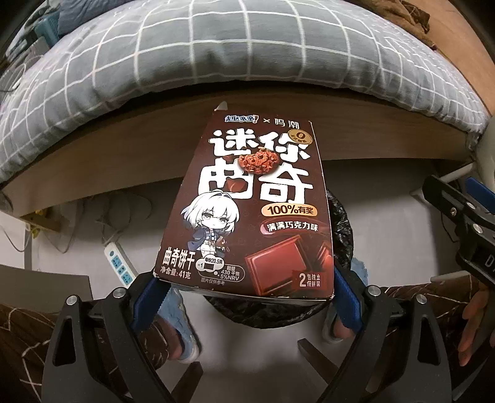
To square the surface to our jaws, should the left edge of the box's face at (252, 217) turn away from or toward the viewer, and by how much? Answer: turn it 1 deg away from the viewer
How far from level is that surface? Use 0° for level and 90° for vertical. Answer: 16 deg
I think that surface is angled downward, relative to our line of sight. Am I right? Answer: no
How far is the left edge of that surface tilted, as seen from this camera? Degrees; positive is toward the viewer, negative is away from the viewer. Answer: 4
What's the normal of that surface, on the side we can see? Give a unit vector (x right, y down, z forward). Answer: x=0.04, y=-0.57, z=-0.82
